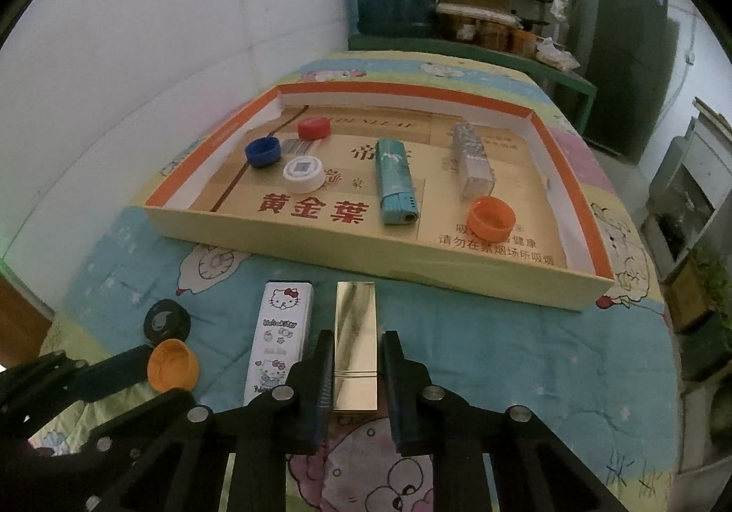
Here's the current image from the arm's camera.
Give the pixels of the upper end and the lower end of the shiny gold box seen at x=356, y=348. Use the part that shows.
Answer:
x=358, y=281 and x=353, y=414
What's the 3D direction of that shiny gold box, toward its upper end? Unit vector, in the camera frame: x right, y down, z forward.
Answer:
[0.02, -0.85, 0.53]
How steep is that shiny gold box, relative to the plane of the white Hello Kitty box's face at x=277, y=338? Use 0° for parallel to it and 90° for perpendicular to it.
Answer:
6°
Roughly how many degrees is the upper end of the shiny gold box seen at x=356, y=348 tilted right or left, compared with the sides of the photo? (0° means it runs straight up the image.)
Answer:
2° right
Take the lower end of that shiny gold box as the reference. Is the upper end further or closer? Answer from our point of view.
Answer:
further
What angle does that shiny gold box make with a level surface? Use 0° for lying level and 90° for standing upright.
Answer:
6°
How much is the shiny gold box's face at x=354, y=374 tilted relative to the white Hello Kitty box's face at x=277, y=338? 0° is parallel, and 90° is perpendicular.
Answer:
10°
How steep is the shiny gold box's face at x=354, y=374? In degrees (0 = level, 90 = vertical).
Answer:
10°
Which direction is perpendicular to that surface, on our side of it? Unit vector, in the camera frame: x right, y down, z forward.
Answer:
[0.03, -0.49, -0.87]
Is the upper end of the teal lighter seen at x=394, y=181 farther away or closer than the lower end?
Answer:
farther away
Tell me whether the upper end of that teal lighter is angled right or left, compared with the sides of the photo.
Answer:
left
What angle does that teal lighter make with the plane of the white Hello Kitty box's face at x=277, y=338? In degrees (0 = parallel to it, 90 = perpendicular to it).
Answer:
3°
